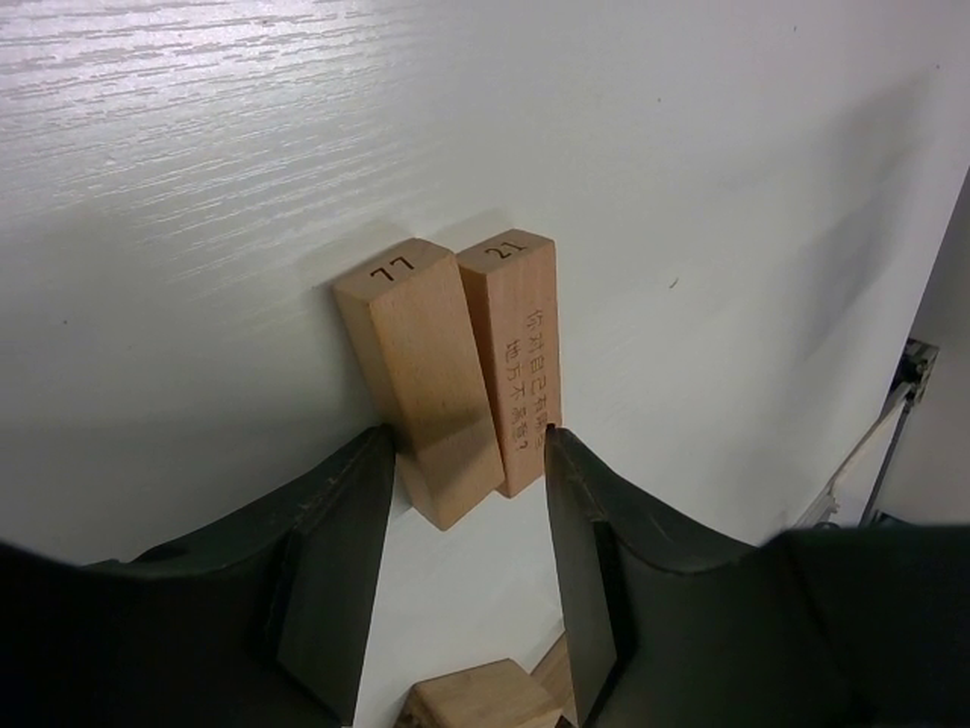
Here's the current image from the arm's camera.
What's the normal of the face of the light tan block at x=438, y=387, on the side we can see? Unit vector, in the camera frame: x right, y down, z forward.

x=0.67, y=0.35, z=-0.66

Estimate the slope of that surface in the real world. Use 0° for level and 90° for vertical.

1 deg

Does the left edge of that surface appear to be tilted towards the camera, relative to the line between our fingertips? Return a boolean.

True

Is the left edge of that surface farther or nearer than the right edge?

Nearer

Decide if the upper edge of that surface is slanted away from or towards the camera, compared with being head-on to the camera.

Towards the camera

